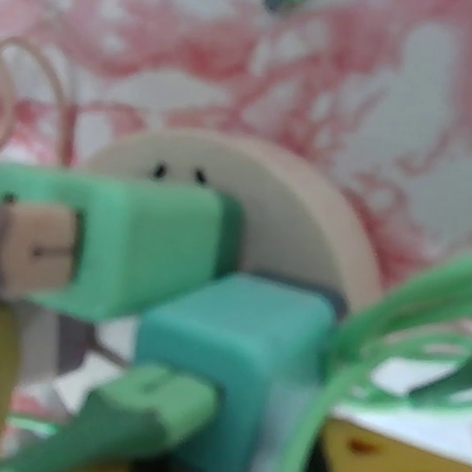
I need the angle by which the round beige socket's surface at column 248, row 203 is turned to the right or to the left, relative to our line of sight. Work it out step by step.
Normal (right, down, forward): (-0.42, 0.08, -0.90)
Result: 24° to the left.
